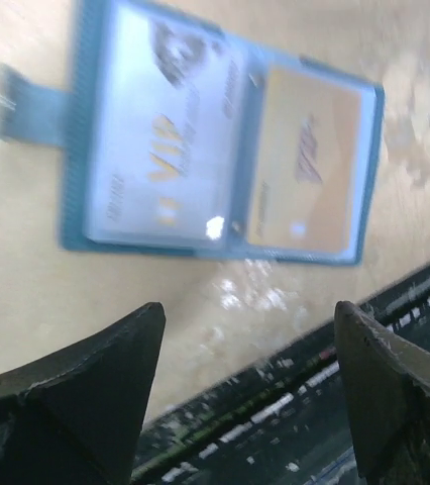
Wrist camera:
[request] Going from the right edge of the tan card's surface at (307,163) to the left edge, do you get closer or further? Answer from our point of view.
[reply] Closer.
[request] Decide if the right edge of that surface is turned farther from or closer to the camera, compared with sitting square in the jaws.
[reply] Farther.
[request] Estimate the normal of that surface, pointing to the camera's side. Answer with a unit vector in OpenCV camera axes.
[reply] [0.43, 0.13, -0.89]
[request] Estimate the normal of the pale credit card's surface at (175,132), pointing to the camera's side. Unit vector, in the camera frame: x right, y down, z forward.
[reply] [0.36, 0.12, -0.93]
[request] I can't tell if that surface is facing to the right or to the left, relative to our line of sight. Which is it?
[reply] Right.
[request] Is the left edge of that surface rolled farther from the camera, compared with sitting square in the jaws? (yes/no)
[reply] No.
